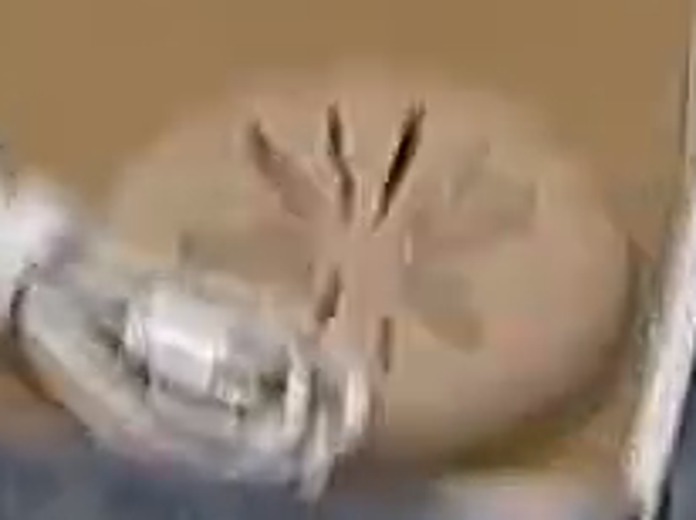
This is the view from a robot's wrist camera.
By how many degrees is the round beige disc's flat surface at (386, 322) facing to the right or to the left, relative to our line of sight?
3° left
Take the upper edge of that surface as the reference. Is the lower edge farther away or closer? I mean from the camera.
Closer
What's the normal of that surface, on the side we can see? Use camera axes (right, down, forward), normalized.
x=-0.05, y=-0.60, z=-0.80
